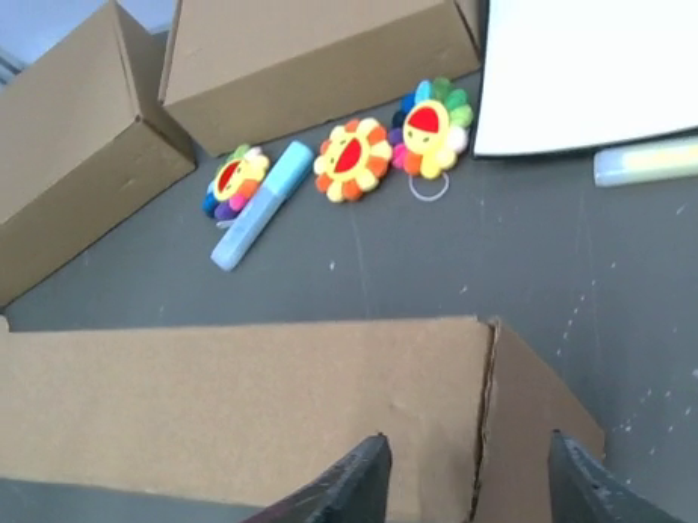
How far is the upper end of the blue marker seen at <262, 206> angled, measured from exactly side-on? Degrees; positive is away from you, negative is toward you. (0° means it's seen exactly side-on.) -1
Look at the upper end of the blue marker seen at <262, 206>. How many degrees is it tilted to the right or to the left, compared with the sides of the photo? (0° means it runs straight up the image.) 36° right
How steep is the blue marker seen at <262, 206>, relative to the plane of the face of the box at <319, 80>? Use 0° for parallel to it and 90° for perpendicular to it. 47°
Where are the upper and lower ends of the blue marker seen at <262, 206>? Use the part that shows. <306, 146> and <218, 266>
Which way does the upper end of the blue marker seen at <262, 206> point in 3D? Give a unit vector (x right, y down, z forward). (0.59, -0.80, 0.00)
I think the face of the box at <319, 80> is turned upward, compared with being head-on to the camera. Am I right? No
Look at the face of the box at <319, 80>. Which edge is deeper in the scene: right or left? Left
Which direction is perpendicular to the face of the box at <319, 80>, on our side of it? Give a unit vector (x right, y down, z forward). (-0.13, 0.81, -0.57)
